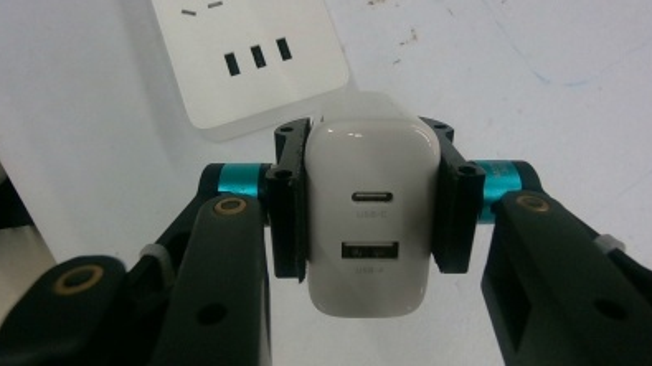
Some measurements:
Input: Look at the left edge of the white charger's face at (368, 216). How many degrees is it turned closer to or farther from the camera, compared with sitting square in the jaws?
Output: 3° farther.
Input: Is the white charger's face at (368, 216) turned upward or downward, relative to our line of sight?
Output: Down.
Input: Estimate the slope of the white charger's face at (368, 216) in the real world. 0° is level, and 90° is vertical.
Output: 25°.
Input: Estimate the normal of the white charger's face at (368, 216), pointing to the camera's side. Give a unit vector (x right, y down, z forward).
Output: x=-0.05, y=0.31, z=-0.95
